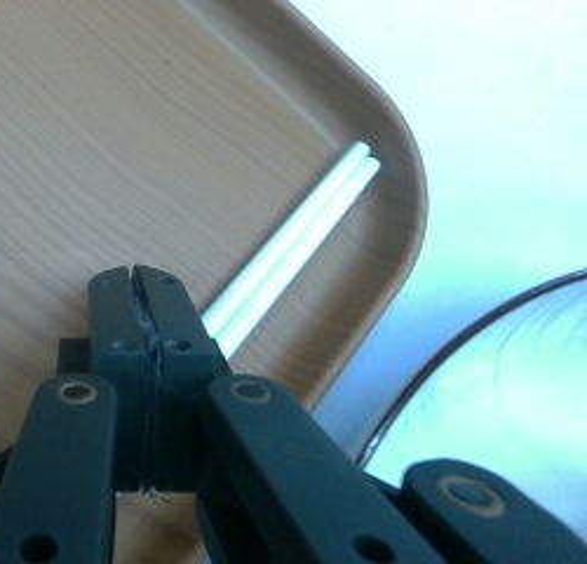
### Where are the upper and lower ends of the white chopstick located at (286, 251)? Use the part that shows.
(373, 149) and (209, 342)

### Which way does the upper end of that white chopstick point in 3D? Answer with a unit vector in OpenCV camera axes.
[0.56, -0.72, 0.41]

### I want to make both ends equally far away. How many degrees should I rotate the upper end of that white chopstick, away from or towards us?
turn it towards us by 28 deg

